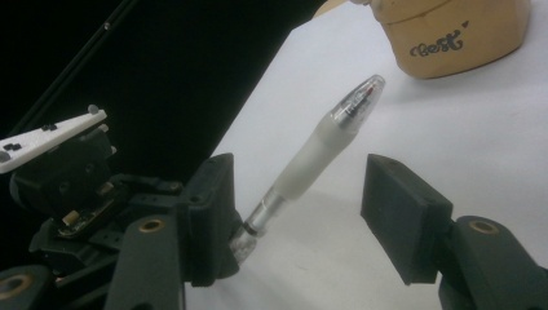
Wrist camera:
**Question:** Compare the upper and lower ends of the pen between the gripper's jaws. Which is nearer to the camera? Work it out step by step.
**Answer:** Ends: upper x=382, y=78; lower x=229, y=254
Axis, lower to upper (right, down, forward): [0.43, -0.61, -0.67]
Result: Upper

